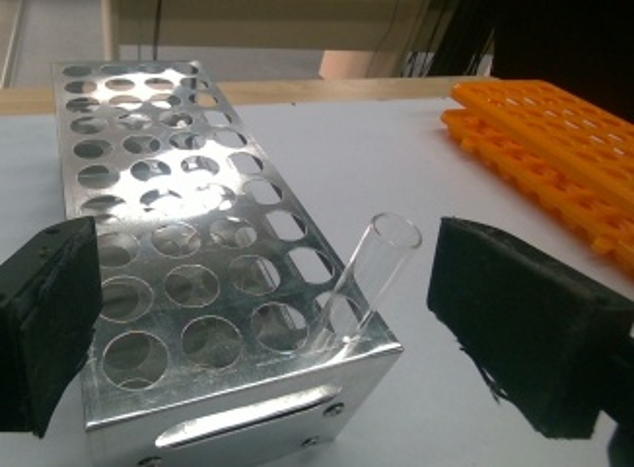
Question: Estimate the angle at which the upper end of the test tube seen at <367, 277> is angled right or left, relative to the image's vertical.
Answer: 30° right

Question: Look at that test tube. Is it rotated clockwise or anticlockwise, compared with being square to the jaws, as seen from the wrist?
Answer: clockwise

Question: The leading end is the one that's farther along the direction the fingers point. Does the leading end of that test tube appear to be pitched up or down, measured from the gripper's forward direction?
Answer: down

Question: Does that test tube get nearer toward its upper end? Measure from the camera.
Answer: yes

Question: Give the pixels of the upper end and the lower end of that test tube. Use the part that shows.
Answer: <402, 217> and <333, 336>

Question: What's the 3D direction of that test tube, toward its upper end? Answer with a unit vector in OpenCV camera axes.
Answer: [0.29, -0.72, -0.63]

